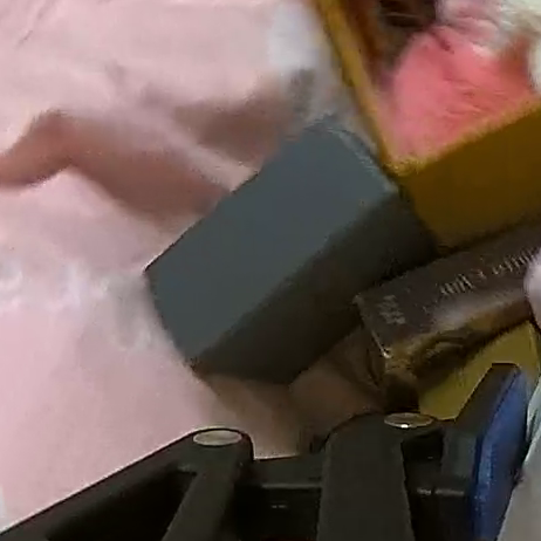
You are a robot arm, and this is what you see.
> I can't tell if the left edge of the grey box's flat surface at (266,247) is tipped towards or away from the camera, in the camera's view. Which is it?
away from the camera
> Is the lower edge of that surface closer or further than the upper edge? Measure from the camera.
closer
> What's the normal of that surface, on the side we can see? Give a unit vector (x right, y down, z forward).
(-0.41, -0.19, -0.89)
